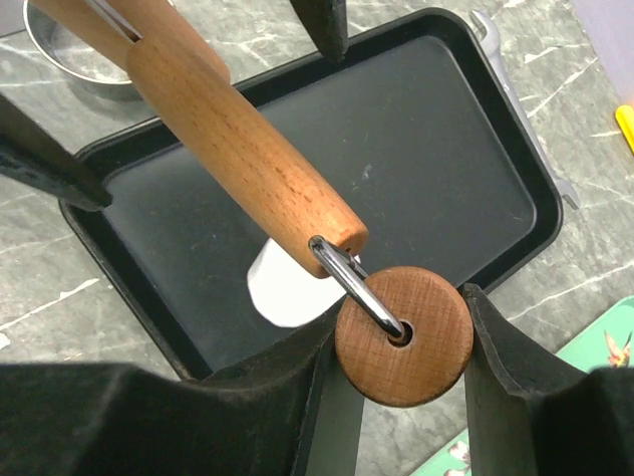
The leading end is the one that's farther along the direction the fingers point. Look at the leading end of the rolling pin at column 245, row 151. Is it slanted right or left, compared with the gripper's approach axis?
Left
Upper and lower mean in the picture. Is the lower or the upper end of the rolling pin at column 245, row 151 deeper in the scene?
Upper
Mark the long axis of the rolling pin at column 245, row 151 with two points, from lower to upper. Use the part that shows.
column 351, row 260 and column 103, row 5
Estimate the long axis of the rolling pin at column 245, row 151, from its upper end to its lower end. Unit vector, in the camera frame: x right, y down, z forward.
(0.64, 0.69, -0.34)
